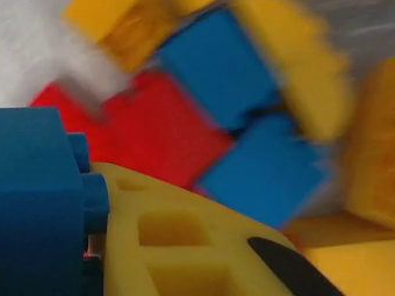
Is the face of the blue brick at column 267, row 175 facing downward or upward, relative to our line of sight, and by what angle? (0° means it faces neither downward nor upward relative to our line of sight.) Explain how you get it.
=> Normal (right, down, forward): (0.19, 0.15, -0.97)
Result: downward by 12 degrees
